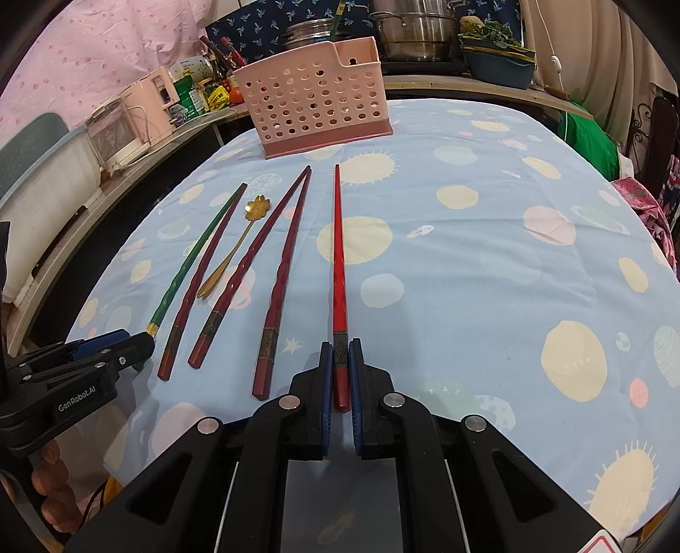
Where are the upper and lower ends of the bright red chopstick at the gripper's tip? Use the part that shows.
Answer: (336, 164) and (342, 412)
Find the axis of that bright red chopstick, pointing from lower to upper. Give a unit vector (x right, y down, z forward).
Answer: (-0.02, -0.71, 0.70)
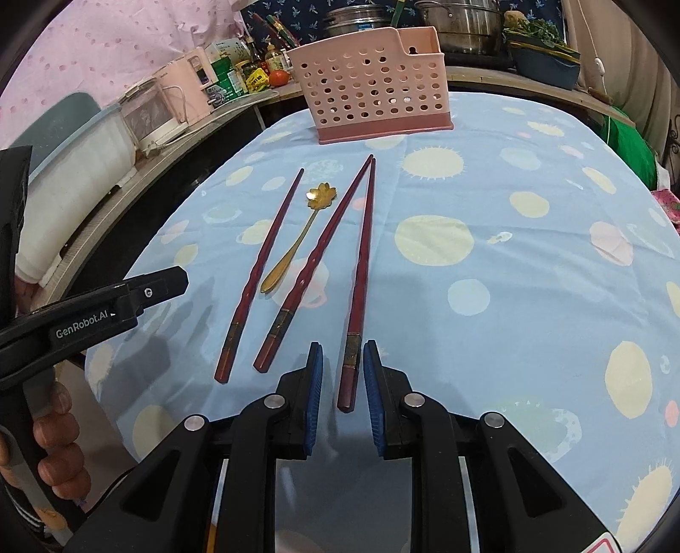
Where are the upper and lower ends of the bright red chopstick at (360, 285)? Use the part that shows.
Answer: (373, 158) and (344, 412)
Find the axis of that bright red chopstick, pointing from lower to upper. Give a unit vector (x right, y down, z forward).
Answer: (0.14, -0.77, 0.62)
